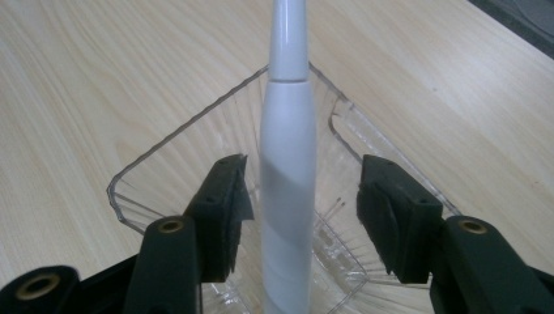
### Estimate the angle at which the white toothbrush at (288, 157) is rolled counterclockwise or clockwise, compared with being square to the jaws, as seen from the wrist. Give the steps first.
Ends: upper (288, 0); lower (288, 313)
Axis, lower to upper (right, down, forward): x=-0.01, y=-0.96, z=-0.29
Fingers: x=-0.01, y=-0.31, z=0.95
Result: Counterclockwise by 1 deg.

